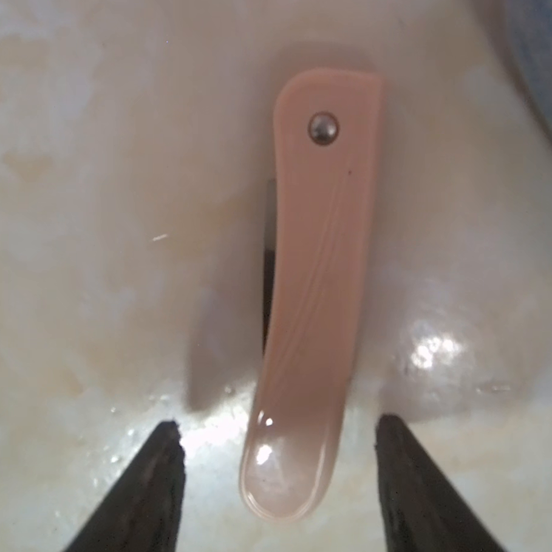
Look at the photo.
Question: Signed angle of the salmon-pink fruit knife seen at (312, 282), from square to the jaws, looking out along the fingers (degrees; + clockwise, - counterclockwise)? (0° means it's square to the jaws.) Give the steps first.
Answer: Ends: upper (335, 69); lower (287, 523)
Axis, lower to upper (right, down, forward): (0.09, -0.96, -0.28)
Fingers: (0.00, -0.55, 0.83)
Result: 5

